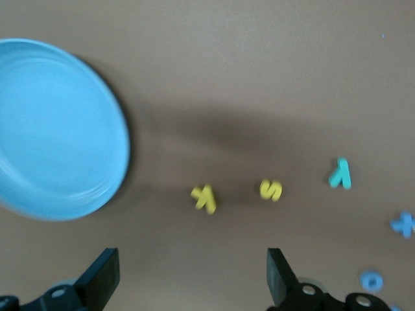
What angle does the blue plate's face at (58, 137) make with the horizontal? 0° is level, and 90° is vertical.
1 degree.
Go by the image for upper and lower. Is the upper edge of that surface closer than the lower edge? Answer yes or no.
Yes.
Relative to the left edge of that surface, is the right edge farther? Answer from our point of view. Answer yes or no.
No.
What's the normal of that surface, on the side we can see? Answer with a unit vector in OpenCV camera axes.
(-0.09, 0.29, -0.95)
